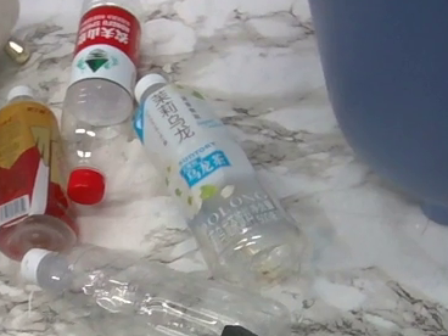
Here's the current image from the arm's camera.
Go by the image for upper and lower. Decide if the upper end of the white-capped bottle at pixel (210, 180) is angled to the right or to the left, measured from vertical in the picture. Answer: left
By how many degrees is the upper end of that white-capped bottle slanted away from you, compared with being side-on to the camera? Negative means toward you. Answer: 37
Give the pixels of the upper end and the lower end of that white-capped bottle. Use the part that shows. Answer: (143, 77) and (276, 283)
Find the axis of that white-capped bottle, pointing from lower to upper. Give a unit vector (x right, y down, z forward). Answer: (-0.46, -0.67, 0.58)
